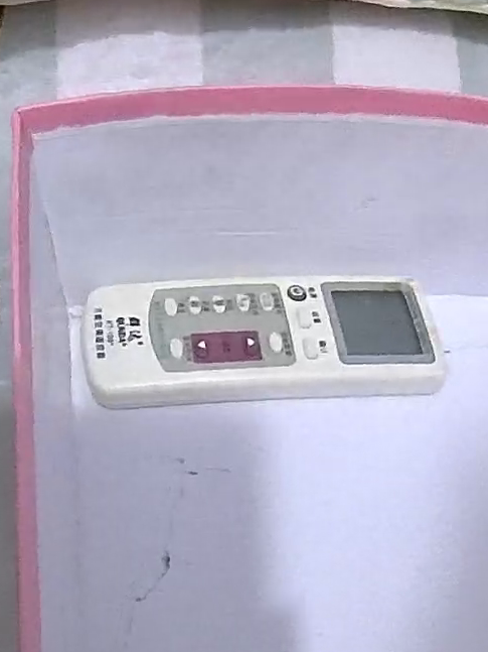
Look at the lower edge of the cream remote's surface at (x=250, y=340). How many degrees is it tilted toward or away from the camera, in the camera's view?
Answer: 33° toward the camera
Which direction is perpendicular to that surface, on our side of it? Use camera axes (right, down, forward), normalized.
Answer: (0.10, -0.56, -0.82)
